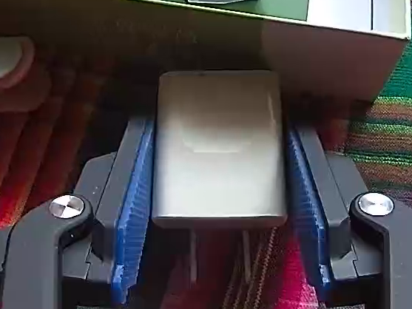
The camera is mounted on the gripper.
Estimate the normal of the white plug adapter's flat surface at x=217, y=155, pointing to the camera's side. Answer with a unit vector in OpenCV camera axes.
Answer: x=-0.05, y=-0.32, z=-0.95
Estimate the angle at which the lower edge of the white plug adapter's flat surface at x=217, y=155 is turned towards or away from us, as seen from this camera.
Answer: 18° towards us.
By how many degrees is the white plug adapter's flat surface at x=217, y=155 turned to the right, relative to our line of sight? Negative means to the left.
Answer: -2
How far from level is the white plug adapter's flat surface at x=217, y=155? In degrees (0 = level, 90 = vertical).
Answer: 1°.
